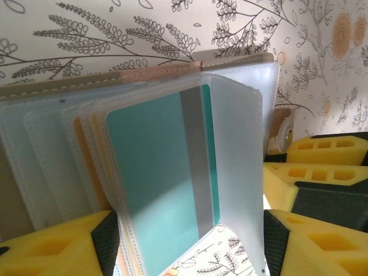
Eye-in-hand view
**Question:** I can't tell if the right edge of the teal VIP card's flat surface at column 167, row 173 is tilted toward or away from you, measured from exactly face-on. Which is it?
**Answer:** away

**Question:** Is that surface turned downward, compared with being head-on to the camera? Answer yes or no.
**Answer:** yes

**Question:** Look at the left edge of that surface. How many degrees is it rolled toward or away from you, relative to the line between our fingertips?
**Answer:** 43 deg toward

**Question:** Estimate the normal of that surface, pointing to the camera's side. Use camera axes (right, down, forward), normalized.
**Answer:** [0.67, 0.21, -0.71]

